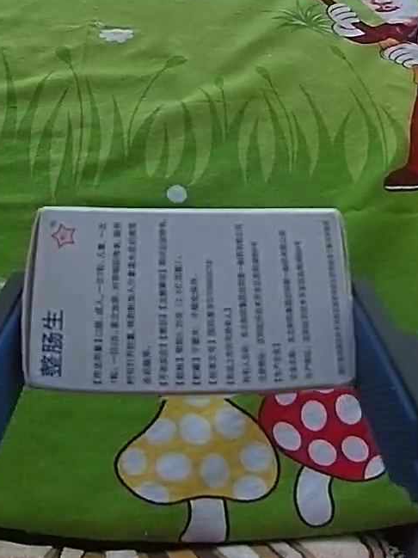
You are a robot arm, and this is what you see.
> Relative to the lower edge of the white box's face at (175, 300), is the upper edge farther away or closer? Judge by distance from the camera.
farther away
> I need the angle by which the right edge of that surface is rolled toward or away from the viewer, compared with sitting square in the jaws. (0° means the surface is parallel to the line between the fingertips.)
2° away
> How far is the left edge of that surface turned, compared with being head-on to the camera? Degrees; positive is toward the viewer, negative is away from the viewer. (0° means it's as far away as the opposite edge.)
1
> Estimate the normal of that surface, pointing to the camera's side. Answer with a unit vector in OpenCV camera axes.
(0.07, -0.27, -0.96)
